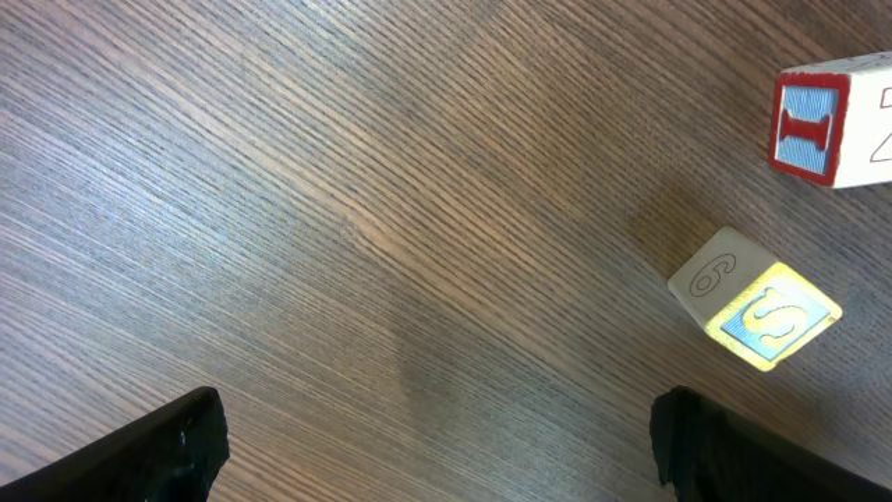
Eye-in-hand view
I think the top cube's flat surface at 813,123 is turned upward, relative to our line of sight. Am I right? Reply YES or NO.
NO

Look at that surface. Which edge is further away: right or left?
Left

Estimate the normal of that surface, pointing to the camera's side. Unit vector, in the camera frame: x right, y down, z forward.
(-0.98, 0.15, 0.12)

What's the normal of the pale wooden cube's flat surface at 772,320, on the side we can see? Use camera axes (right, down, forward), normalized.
(-0.13, 0.41, -0.90)

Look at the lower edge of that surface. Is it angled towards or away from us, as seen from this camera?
Away

